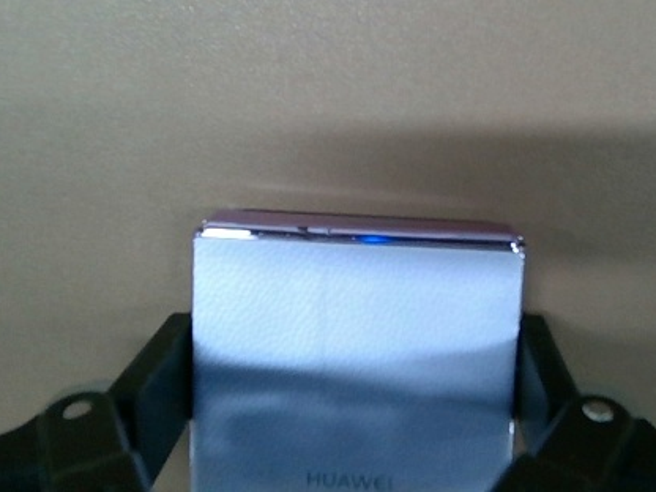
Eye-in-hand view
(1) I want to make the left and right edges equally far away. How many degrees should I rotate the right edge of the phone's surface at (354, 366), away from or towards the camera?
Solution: turn it 3° away from the camera
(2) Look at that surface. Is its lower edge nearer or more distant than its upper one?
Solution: more distant
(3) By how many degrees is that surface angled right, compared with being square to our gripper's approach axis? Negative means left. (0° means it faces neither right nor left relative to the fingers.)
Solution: 1
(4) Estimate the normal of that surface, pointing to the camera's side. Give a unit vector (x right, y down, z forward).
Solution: x=-0.09, y=0.23, z=-0.97
